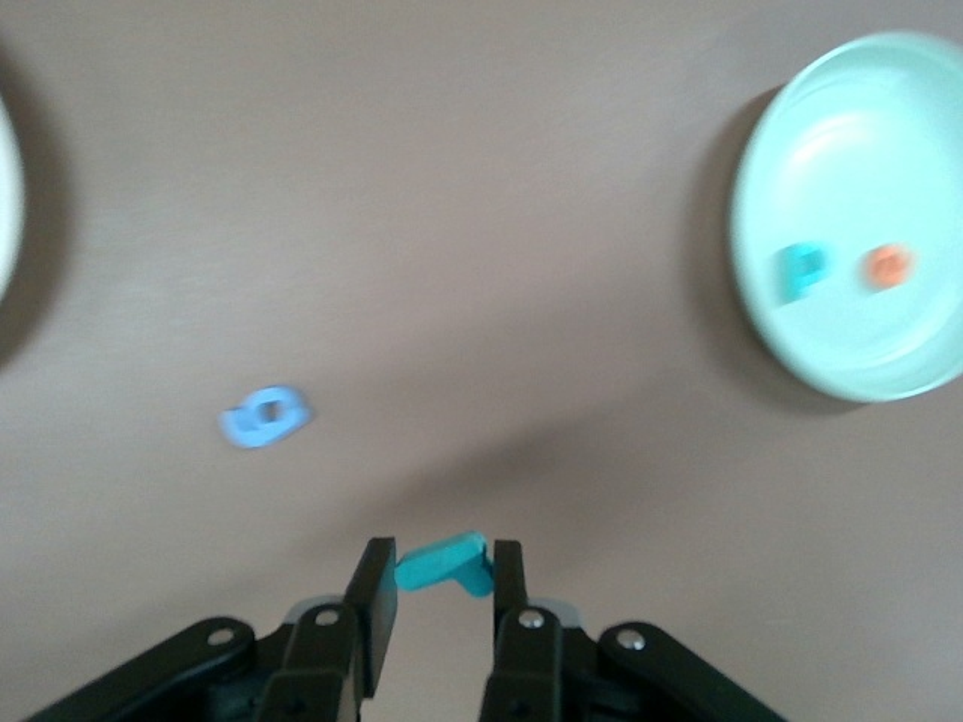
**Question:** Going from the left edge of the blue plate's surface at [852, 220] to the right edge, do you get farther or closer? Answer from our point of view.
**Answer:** farther

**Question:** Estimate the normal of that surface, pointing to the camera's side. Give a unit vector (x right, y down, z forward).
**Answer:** (0.22, 0.05, -0.97)

